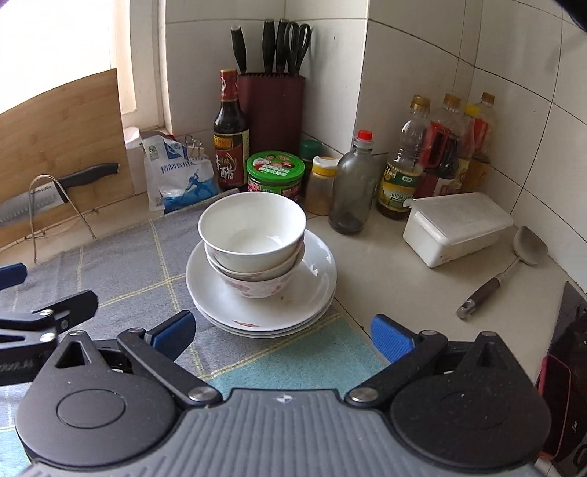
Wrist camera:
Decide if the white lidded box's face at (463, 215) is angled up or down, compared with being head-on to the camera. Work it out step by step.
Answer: Normal (right, down, forward): x=0.06, y=-0.78, z=-0.63
Result: up
